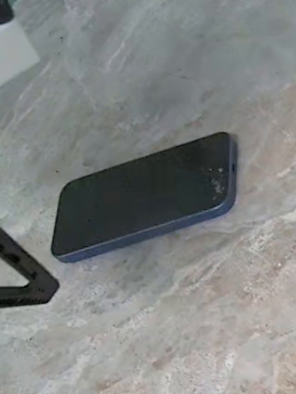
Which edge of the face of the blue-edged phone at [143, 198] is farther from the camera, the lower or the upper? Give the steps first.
Normal (right, down, forward): [-0.57, -0.62, -0.54]
Result: the upper edge
